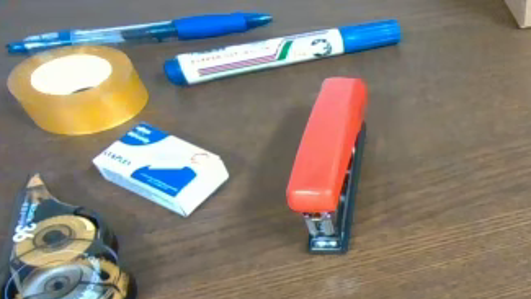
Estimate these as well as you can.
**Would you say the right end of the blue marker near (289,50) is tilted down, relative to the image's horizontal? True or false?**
false

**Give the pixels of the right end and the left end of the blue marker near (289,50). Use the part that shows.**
(400,29) and (166,73)

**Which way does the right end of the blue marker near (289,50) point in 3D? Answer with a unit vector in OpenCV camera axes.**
(0.95, -0.30, 0.02)

